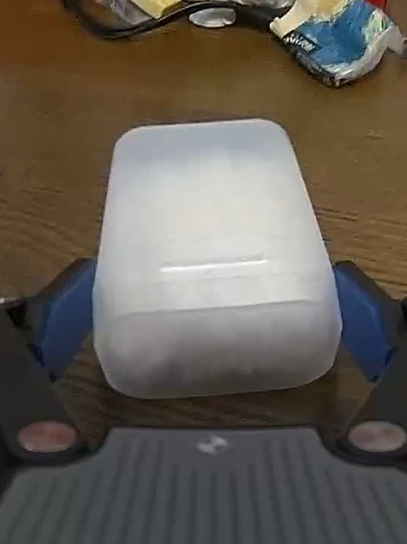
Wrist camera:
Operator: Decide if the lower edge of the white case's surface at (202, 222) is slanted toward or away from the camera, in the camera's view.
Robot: toward the camera
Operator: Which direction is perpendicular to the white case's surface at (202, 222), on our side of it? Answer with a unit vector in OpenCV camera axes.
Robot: [-0.02, -0.65, -0.76]
